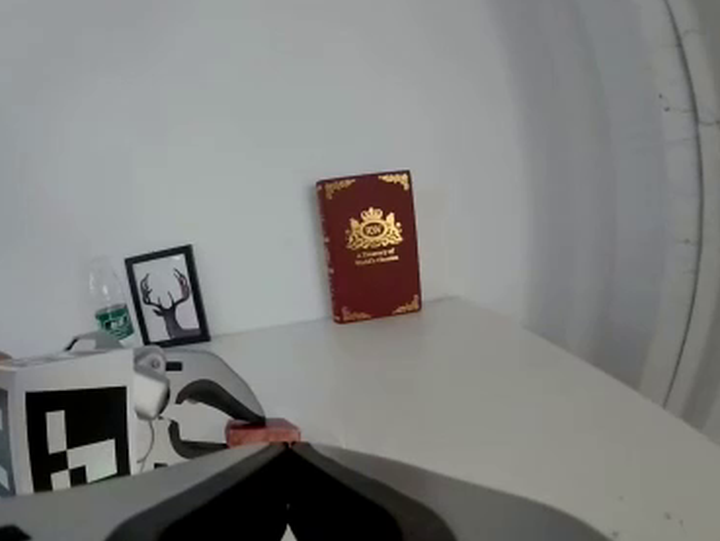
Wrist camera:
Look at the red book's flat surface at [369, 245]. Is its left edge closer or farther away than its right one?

Closer.

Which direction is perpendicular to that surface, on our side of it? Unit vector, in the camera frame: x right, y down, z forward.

[0.20, 0.12, -0.97]

